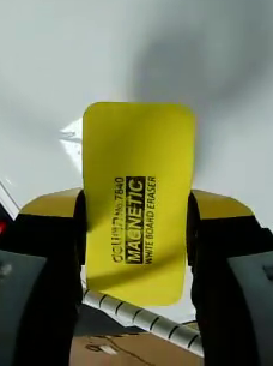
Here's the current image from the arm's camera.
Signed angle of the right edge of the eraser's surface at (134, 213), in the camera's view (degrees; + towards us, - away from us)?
-1
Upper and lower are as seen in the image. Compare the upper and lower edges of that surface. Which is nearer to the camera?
the upper edge
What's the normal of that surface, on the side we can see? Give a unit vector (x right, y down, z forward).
[0.02, 0.27, -0.96]
